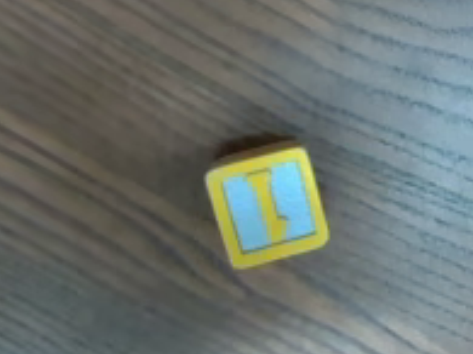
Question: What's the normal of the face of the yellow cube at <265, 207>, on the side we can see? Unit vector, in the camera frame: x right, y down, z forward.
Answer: [-0.05, 0.15, -0.99]

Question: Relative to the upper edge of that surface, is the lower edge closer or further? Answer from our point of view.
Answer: further

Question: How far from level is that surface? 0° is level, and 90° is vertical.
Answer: 2 degrees

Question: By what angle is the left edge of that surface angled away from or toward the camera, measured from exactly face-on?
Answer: 1 degree away from the camera

